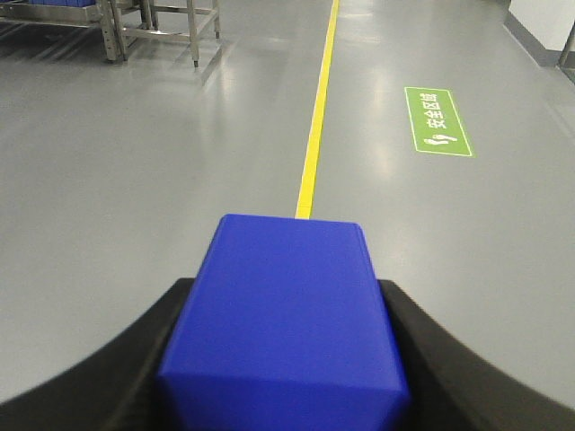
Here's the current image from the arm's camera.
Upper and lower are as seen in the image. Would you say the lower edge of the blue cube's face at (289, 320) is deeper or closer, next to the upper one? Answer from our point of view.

closer

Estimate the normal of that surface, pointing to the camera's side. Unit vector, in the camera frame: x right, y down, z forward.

[0.04, -0.87, -0.49]

